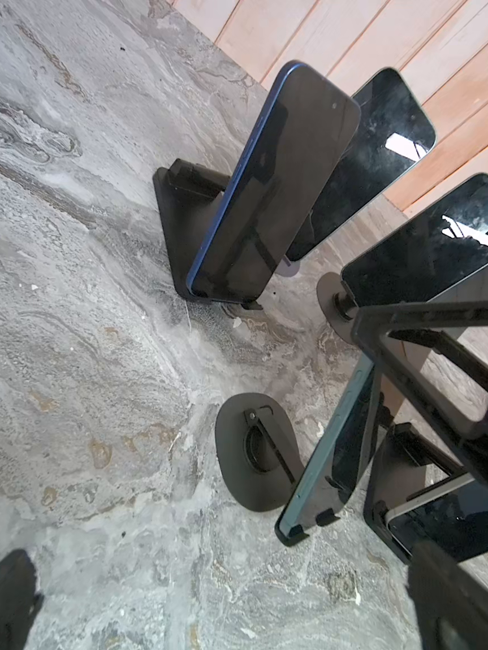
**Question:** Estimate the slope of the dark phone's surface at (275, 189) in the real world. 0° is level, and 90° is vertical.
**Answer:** 64 degrees

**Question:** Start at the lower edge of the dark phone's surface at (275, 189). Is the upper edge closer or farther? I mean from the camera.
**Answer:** closer

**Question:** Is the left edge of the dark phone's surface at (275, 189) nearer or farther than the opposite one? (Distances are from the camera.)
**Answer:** nearer

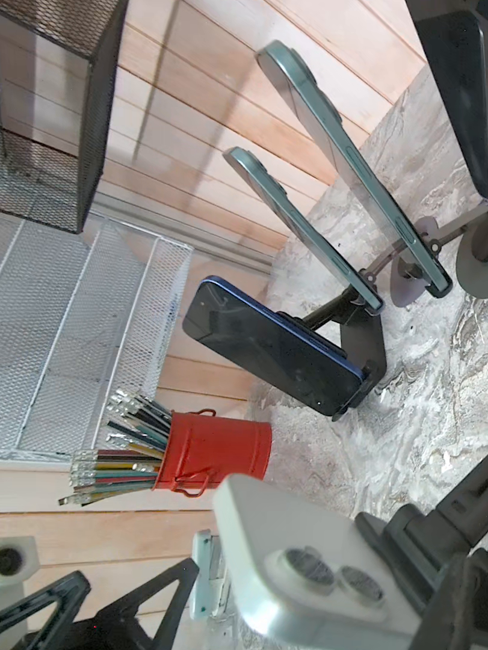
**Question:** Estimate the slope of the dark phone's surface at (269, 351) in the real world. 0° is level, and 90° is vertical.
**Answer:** 65 degrees

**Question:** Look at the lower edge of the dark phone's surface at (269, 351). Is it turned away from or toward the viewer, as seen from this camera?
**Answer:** away

